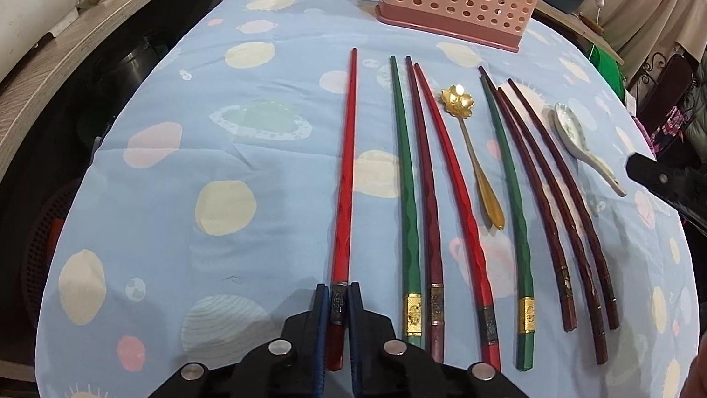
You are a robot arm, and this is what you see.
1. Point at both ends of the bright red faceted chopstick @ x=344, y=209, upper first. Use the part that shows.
x=354, y=48 and x=333, y=371
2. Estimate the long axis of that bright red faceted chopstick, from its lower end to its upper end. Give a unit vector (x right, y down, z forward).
(0.04, -0.85, 0.52)
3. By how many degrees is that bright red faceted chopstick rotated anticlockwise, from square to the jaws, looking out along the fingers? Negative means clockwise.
-5
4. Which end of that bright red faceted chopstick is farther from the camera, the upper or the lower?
the upper end
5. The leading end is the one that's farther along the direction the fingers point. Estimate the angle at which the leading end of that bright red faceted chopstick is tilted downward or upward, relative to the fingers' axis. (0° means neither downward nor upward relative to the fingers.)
47 degrees upward
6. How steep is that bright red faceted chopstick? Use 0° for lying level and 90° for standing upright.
0 degrees
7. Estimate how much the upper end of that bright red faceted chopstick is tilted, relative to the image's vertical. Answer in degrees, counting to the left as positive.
-4
